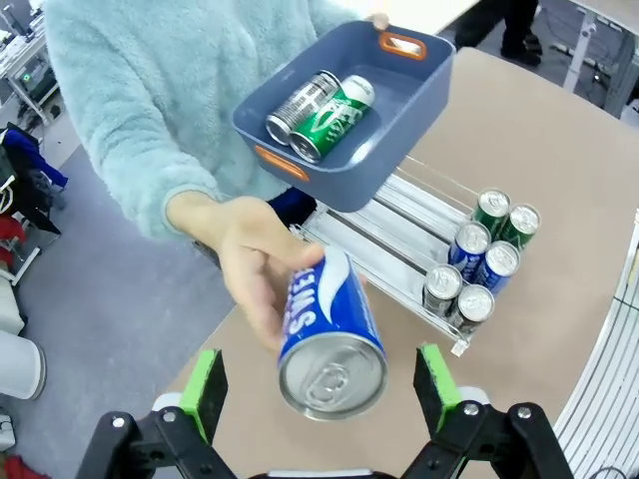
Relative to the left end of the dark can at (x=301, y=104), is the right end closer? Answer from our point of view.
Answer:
No.
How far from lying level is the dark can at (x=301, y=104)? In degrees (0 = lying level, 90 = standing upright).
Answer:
1 degree.
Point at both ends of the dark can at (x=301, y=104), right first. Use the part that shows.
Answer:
(x=334, y=75) and (x=269, y=134)
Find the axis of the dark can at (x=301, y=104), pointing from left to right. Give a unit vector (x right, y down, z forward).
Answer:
[0.63, -0.74, 0.24]
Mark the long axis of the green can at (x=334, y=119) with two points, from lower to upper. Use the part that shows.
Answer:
(x=300, y=156) and (x=369, y=82)
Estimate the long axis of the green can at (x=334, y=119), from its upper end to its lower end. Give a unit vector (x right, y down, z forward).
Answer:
[-0.60, 0.76, -0.25]
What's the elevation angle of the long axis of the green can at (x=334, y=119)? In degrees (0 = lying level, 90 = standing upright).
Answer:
0 degrees.
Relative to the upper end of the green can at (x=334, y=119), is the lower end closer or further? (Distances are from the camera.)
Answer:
Closer.
